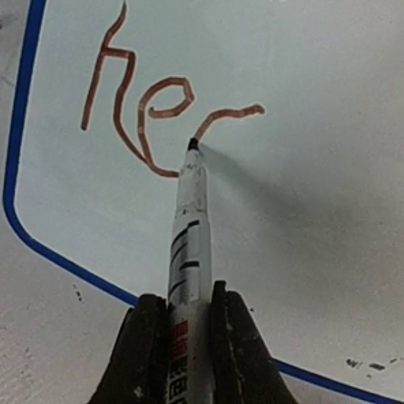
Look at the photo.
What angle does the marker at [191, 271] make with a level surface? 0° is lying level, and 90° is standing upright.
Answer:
29 deg.
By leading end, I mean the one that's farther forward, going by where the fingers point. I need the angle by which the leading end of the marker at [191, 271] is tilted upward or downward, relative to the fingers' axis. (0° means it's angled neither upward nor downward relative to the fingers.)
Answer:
4 deg down.
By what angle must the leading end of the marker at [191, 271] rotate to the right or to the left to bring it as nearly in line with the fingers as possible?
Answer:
Turn it 1 deg left.
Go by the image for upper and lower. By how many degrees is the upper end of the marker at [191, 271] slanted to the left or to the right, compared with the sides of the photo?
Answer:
1 deg right.
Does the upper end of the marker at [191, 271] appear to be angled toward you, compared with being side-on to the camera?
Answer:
No.
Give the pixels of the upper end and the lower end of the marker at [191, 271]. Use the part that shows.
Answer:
[193, 138] and [188, 403]
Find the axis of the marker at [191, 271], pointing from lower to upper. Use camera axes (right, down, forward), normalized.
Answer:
x=-0.01, y=-0.61, z=0.79
